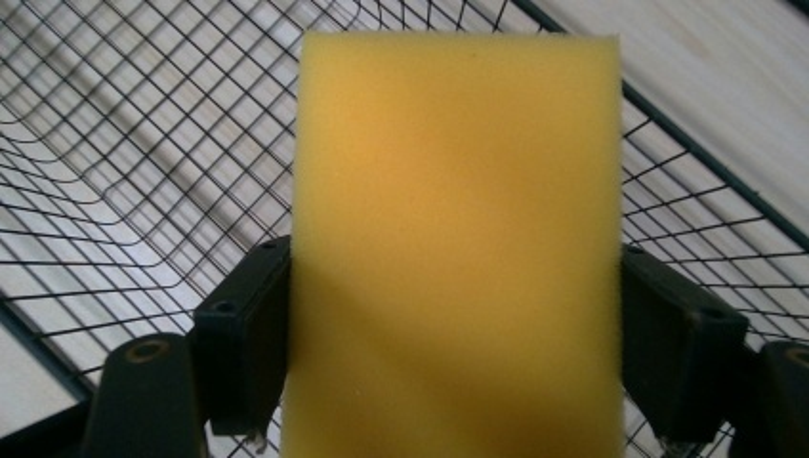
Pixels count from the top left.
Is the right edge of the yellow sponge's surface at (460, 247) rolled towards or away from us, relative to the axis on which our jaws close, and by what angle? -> 0 degrees.
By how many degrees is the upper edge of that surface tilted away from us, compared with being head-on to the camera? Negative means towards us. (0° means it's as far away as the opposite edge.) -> 0
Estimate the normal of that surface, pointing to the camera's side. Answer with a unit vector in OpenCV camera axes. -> [0.01, -0.04, -1.00]
